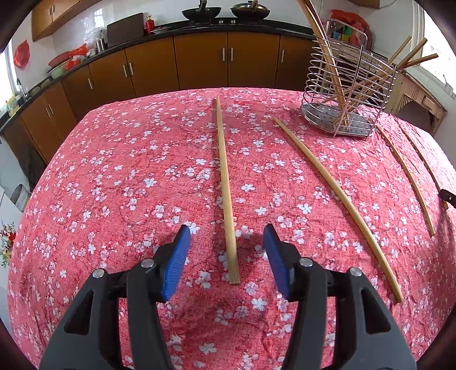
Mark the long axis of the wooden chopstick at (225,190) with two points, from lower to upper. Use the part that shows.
(234,284) and (217,96)

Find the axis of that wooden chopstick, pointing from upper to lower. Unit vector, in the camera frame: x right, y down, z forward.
x=0.08, y=0.79, z=-0.61

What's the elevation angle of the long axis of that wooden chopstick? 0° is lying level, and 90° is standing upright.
0 degrees

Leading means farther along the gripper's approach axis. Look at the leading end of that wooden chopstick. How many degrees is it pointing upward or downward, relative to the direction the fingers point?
37 degrees upward

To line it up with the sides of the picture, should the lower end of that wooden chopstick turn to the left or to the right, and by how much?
turn it 5 degrees to the left

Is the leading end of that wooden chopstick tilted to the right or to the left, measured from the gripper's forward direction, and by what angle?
5 degrees to the left

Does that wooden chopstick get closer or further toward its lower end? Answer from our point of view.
closer

